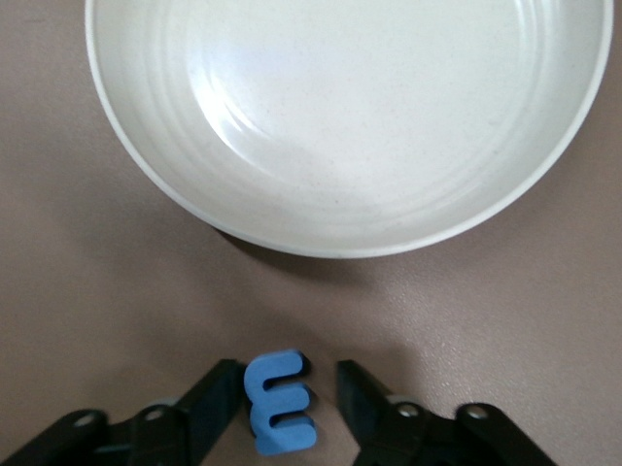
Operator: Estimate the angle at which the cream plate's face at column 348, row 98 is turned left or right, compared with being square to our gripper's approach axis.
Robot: 3° left
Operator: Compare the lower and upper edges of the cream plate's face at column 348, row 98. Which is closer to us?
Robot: Lower
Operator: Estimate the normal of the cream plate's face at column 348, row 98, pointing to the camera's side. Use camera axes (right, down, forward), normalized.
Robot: [-0.04, -0.13, -0.99]
